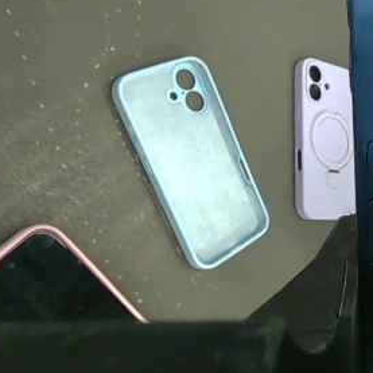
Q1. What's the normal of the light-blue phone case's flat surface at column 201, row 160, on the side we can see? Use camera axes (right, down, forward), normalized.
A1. (0.51, -0.08, -0.86)

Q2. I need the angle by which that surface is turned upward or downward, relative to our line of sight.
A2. up by 8 deg

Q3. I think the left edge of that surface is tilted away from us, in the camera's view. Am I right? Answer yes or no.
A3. no

